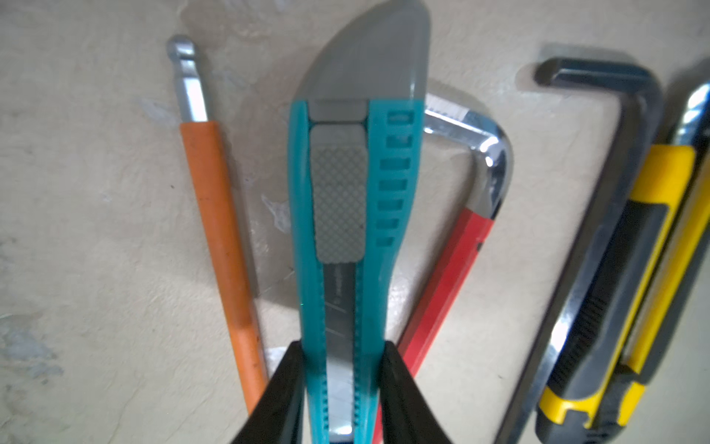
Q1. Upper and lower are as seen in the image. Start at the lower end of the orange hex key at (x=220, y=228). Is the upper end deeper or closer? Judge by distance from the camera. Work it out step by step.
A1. Ends: upper (x=177, y=35); lower (x=261, y=407)
Axis, lower to upper (right, down, forward): [-0.04, -0.93, -0.36]
Result: closer

